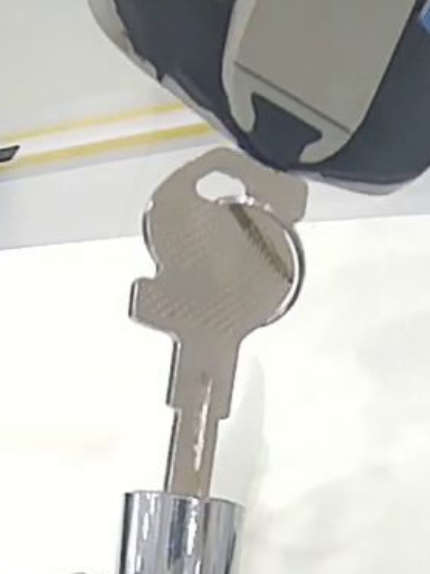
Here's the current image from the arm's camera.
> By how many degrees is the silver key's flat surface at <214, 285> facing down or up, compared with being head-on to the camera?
16° up
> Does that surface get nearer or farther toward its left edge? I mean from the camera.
nearer
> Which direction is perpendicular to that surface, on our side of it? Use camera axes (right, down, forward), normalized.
x=0.24, y=-0.27, z=-0.93
